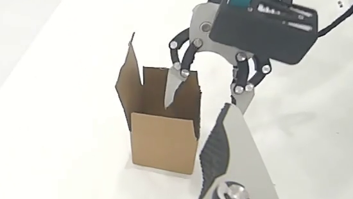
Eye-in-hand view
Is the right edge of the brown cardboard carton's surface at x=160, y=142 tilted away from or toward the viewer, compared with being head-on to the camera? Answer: toward
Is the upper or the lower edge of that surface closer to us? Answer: the upper edge
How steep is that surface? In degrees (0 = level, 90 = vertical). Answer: 87°
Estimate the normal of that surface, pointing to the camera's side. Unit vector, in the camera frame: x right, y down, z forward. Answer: x=-0.09, y=0.73, z=-0.68
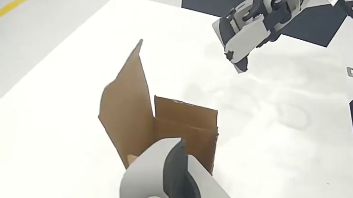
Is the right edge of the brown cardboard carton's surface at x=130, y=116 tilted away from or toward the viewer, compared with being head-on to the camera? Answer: away
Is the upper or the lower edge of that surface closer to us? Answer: the upper edge
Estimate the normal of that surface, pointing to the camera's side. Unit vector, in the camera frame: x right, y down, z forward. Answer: x=0.96, y=0.14, z=-0.24
